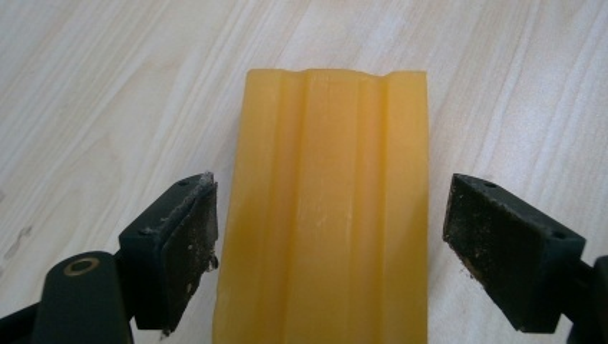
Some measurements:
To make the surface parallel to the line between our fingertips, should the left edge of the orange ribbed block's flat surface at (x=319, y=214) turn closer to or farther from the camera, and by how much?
turn it closer to the camera by 6°
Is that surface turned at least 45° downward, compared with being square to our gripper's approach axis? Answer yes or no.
no
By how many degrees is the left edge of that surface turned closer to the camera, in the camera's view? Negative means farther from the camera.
-3
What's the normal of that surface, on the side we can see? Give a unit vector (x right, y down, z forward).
[-0.11, -0.21, -0.97]
